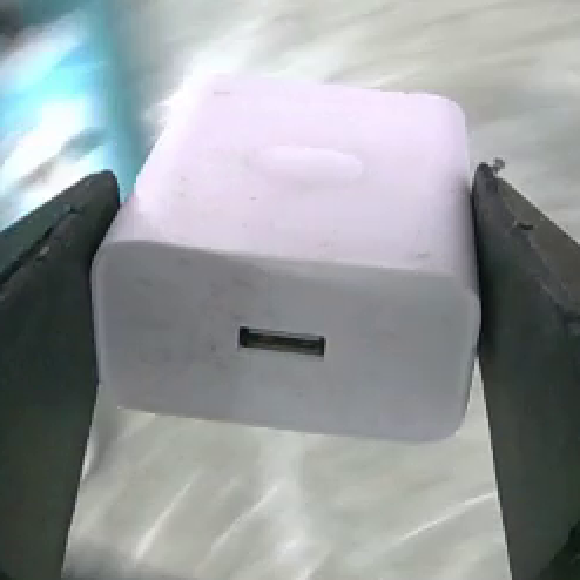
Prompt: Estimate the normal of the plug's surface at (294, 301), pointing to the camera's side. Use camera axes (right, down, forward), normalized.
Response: [-0.16, 0.58, -0.80]

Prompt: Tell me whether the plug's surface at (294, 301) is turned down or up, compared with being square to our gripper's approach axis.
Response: Up

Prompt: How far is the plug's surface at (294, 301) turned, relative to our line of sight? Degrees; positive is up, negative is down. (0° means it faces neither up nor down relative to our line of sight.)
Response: -37

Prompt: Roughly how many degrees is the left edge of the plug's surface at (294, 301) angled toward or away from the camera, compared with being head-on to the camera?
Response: 11° away from the camera

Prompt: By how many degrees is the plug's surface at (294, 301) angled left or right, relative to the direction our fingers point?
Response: 8° left

